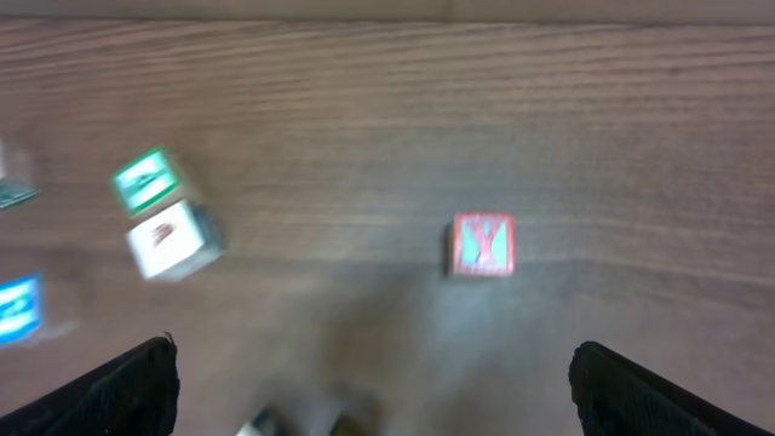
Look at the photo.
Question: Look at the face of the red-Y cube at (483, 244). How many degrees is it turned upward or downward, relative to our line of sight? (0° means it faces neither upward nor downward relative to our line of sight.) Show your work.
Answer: Normal (right, down, forward): x=-0.13, y=-0.17, z=-0.98
Result: 6 degrees upward

